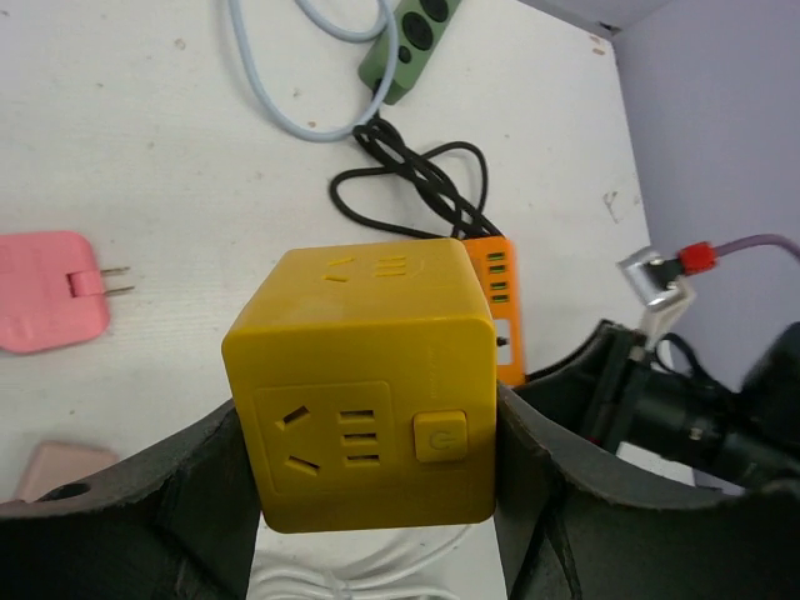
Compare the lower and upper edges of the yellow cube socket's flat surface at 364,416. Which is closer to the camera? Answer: upper
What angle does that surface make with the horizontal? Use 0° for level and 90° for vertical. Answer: 45 deg
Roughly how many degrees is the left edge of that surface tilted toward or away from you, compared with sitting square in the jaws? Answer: 0 deg
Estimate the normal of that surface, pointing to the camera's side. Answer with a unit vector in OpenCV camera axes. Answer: (0.00, 0.35, -0.94)
